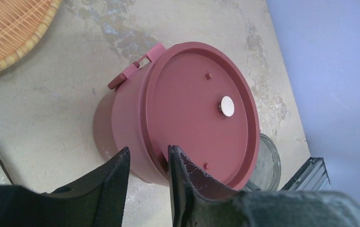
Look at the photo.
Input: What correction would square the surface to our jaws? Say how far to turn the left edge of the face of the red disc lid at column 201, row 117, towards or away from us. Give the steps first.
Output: Normal (right, down, forward): [0.63, -0.17, -0.76]
Line between the fingertips: [1.00, 0.01, 0.09]
Result: Turn it 34° away from us.
